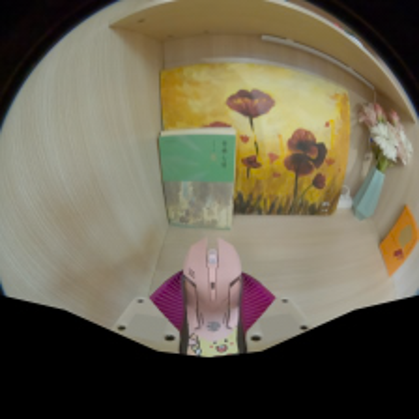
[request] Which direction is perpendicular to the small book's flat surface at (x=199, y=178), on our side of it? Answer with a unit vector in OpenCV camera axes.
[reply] [-0.13, 0.50, -0.86]
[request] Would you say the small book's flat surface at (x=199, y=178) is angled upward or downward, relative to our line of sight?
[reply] down
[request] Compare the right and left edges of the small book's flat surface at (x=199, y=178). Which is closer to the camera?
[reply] right
